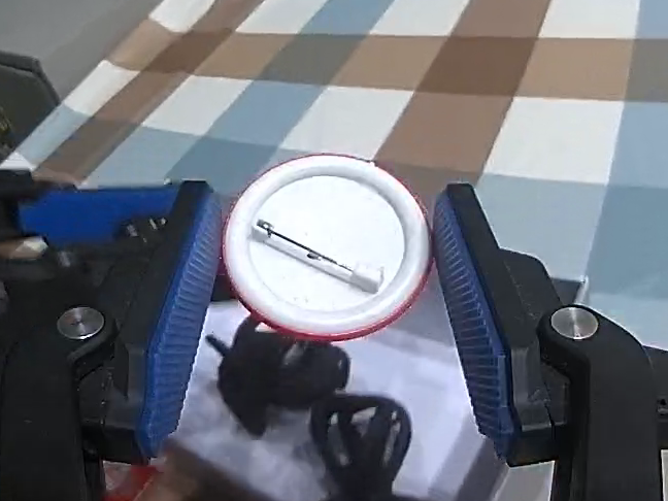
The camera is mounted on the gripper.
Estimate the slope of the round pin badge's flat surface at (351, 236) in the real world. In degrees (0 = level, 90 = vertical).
25°.

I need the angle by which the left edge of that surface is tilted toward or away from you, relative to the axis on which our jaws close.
1° toward me.

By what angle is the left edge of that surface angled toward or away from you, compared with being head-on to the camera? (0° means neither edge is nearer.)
3° toward me.

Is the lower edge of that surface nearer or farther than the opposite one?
Nearer.

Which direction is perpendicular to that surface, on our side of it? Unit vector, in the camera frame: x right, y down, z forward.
x=0.03, y=-0.42, z=-0.91

